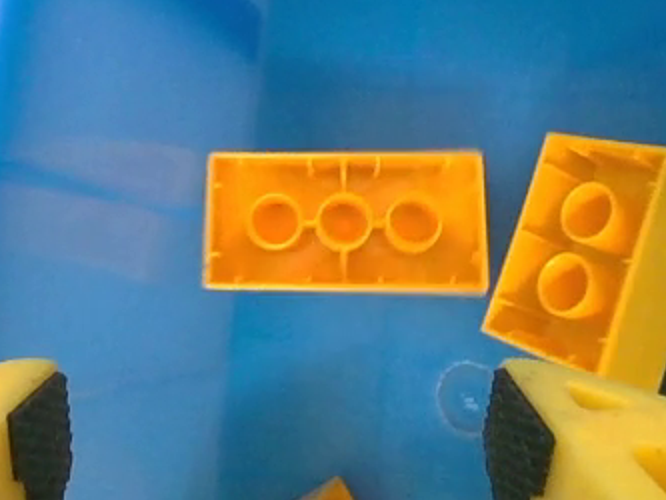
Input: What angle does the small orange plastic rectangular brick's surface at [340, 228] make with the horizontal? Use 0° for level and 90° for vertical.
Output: 4°
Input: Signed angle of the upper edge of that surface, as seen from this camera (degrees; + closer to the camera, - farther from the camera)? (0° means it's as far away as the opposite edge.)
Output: -4
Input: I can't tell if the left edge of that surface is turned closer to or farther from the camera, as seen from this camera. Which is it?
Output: farther from the camera
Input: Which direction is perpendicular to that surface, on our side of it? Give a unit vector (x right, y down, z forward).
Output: (-0.17, -0.04, -0.99)
